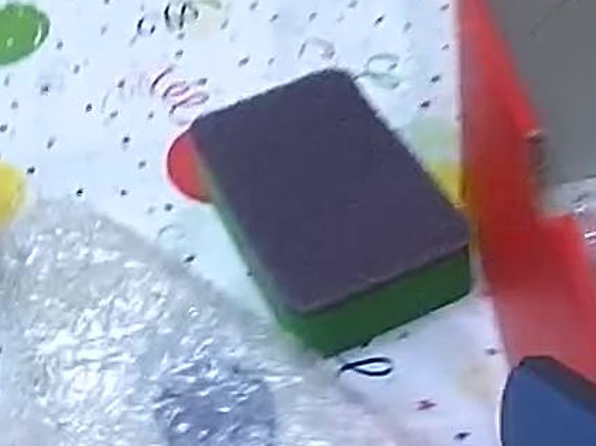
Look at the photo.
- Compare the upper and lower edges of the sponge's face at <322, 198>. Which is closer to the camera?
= Lower
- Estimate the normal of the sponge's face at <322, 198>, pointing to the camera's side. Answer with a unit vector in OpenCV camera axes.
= (-0.14, -0.67, -0.73)
